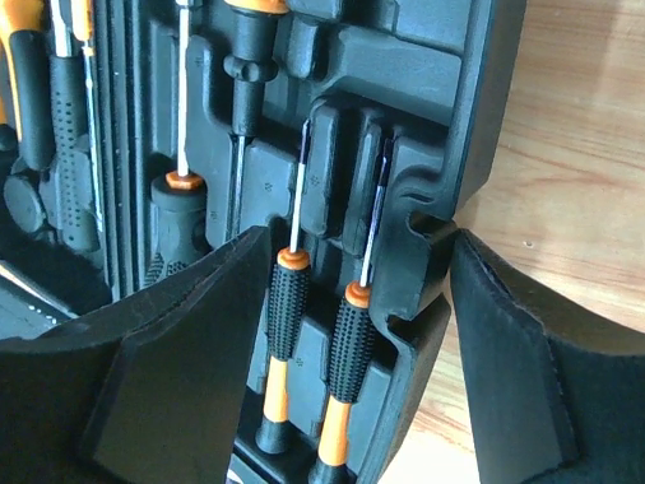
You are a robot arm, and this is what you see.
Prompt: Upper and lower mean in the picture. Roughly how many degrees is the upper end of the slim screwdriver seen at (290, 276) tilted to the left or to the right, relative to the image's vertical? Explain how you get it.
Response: Ends: upper (308, 120); lower (270, 454)
Result: right by 7 degrees

